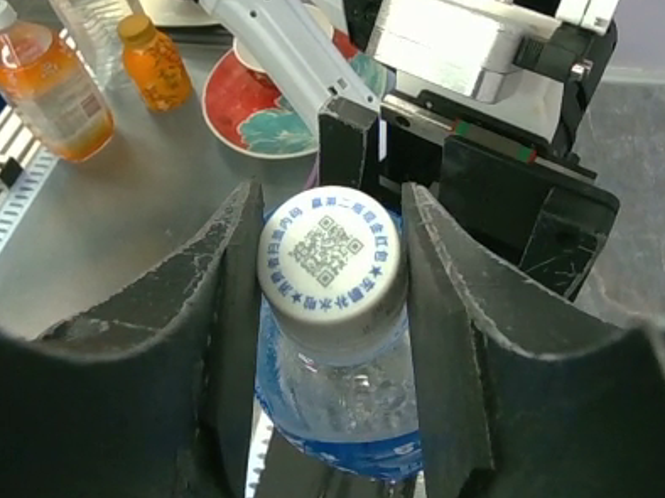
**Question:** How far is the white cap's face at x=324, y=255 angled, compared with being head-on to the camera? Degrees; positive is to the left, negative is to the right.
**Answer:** 9

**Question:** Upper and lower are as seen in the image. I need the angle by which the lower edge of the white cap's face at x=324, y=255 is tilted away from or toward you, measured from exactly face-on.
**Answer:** 25 deg toward

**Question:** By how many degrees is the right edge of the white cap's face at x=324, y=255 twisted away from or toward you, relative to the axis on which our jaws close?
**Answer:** 7 deg toward

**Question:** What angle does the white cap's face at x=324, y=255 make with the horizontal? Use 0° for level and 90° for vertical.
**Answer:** 5 deg

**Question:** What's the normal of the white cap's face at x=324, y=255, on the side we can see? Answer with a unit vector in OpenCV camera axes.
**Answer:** x=-0.13, y=-0.43, z=-0.90

